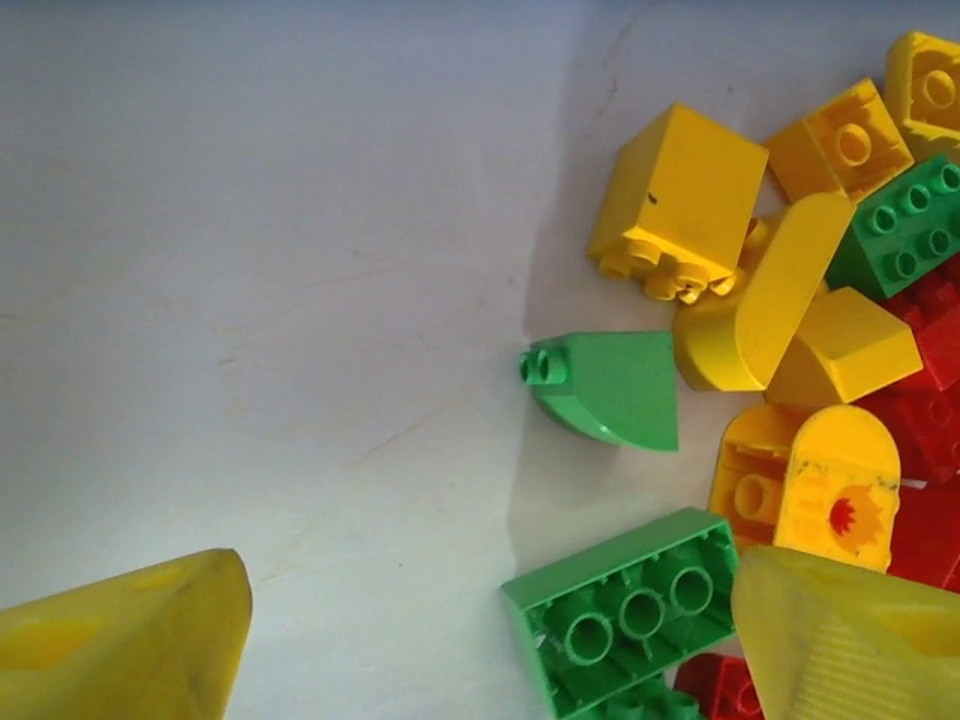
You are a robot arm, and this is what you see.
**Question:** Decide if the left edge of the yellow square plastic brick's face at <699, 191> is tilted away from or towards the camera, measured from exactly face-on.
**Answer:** towards

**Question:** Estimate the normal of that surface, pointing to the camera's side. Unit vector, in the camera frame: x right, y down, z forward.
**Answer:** x=0.22, y=-0.05, z=-0.97

